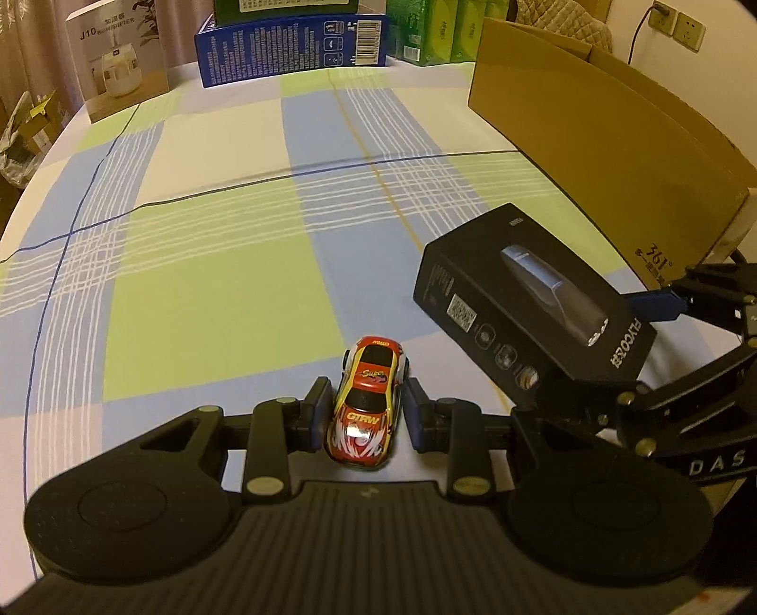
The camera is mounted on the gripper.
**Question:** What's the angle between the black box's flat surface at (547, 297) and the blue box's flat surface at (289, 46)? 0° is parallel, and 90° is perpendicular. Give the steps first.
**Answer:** Normal (right, down, forward): (0.07, -0.58, -0.81)
Other normal: (0.32, 0.80, -0.51)
Result: 89 deg

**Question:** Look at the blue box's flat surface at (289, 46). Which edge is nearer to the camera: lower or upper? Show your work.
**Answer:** Normal (right, down, forward): (0.32, 0.80, -0.51)
Result: The upper edge

